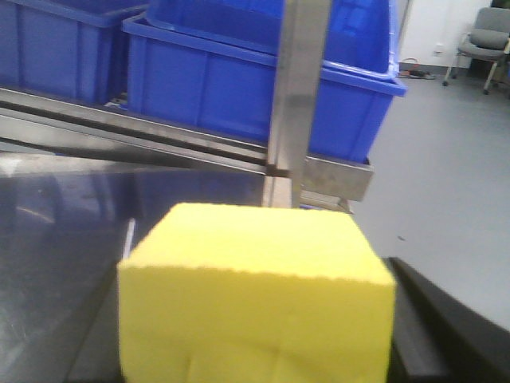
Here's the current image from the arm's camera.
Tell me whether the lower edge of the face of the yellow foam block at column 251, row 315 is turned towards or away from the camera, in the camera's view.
away
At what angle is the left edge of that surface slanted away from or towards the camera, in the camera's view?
away by 4°
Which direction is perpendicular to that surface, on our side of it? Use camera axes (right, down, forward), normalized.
x=-0.04, y=0.31, z=-0.95
